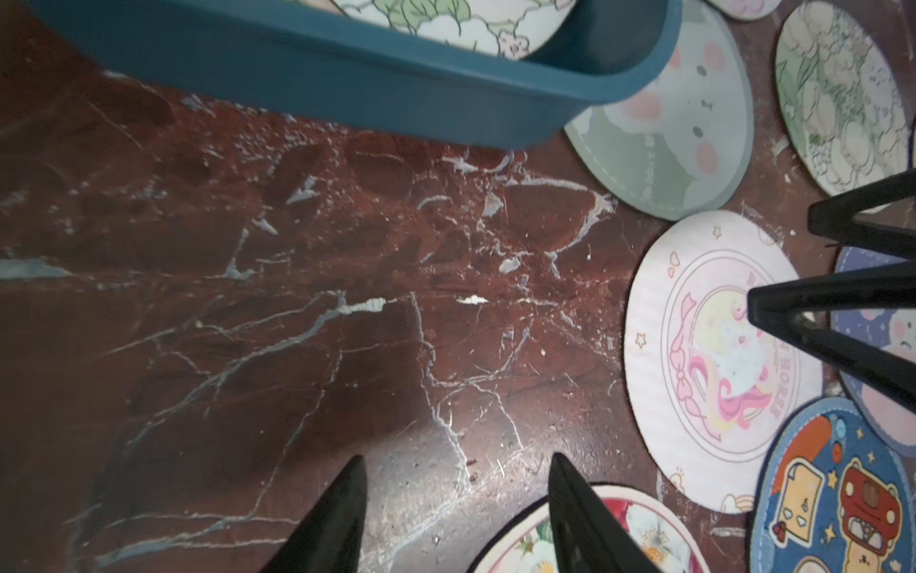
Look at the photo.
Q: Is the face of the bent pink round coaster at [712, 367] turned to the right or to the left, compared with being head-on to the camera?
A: right
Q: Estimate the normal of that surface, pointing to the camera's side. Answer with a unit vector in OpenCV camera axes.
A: x=0.30, y=-0.10, z=-0.95
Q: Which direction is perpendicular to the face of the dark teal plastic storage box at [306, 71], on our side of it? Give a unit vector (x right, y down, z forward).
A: x=-0.10, y=0.99, z=0.08
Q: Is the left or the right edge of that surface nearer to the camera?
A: right
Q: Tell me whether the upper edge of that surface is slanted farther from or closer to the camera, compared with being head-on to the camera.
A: closer
